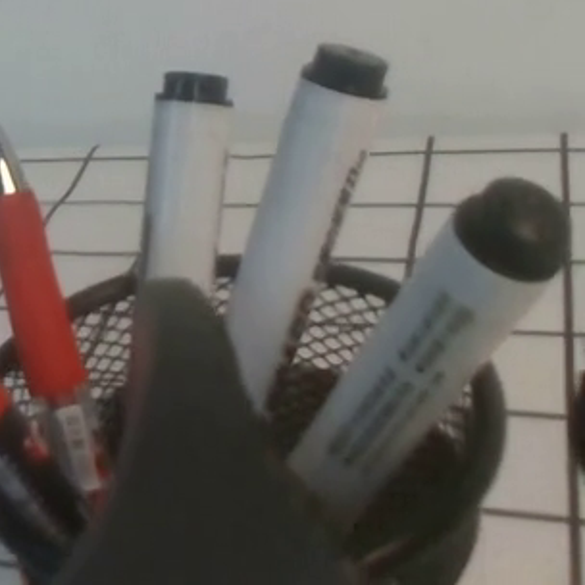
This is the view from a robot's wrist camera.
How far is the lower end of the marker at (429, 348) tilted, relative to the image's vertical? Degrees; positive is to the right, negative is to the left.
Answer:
-35
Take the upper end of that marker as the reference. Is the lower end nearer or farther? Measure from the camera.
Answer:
Farther.
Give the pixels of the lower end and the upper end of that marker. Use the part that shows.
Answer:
(319, 505) and (542, 188)
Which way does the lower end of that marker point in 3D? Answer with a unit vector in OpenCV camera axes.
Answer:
(-0.44, 0.74, 0.50)
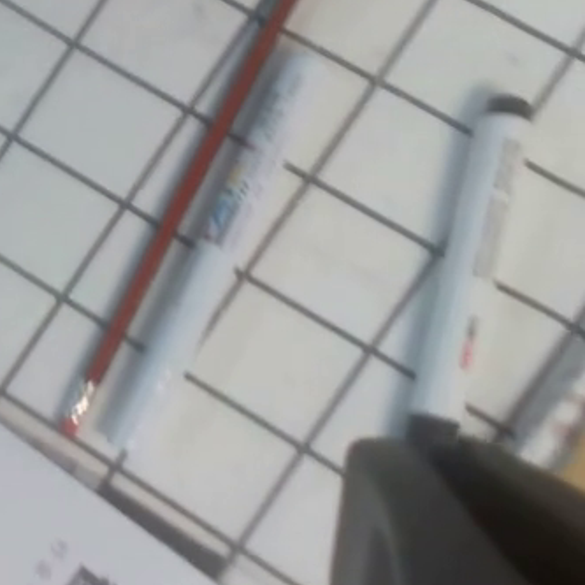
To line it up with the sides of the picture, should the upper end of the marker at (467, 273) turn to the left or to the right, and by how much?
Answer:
Turn it 13 degrees left.
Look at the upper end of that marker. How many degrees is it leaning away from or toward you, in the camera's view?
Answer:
12 degrees away.
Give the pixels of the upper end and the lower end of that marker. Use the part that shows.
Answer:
(509, 96) and (428, 442)
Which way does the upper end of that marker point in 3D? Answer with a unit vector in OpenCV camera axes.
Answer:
(0.23, -0.96, 0.15)
